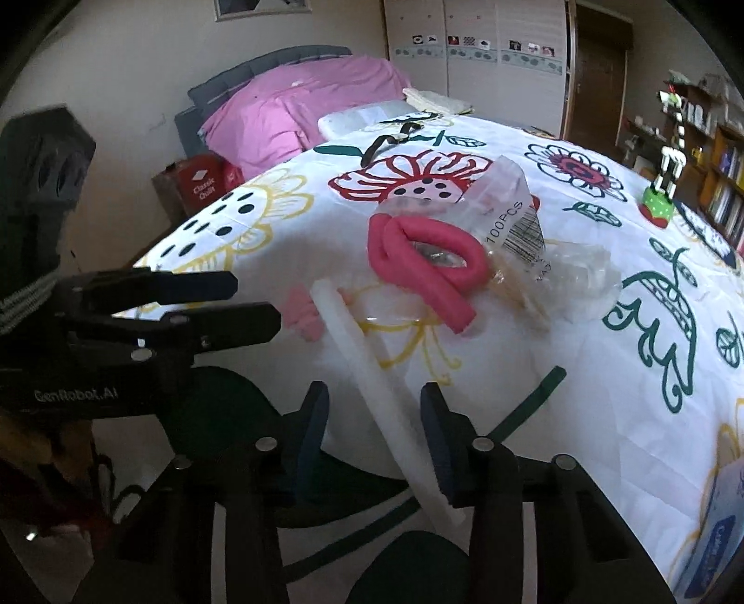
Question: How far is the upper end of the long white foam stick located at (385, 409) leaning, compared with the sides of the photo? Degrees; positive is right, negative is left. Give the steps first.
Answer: Ends: upper (319, 279); lower (454, 534)
Result: -28

